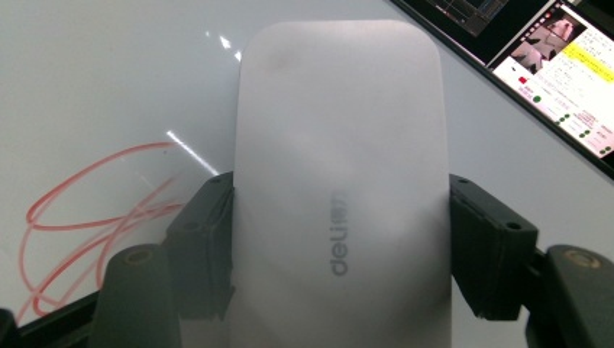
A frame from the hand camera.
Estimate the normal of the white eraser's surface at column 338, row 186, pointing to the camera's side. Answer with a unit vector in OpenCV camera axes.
x=-0.03, y=-0.15, z=-0.99

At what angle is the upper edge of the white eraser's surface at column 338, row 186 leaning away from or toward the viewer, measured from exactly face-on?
7 deg away from the viewer

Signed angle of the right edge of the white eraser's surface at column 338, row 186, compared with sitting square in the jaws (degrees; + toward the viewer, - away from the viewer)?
2

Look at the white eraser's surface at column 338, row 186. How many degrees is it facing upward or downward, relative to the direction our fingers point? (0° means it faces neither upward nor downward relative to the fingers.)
27 deg upward

